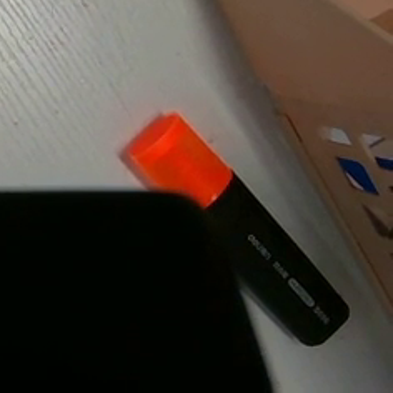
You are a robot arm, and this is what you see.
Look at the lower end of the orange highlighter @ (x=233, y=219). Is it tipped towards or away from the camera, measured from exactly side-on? Away from the camera.
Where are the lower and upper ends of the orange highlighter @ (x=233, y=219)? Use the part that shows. (x=335, y=334) and (x=150, y=124)
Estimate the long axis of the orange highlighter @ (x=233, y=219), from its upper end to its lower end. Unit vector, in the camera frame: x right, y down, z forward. x=0.56, y=0.69, z=0.46
